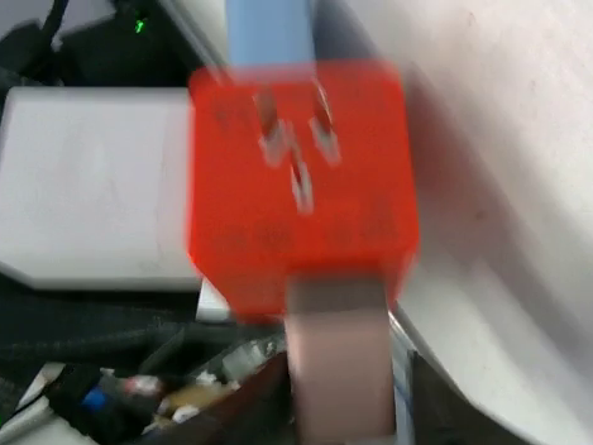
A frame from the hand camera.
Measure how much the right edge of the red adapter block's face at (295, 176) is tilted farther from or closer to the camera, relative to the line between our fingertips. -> Farther from the camera by 5°
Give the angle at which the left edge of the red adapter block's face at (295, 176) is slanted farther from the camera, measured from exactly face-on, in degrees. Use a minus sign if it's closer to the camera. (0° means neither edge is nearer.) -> 4
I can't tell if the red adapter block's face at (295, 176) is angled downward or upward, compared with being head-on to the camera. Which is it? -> Upward
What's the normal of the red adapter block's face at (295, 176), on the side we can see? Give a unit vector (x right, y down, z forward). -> [-0.06, -0.27, -0.96]
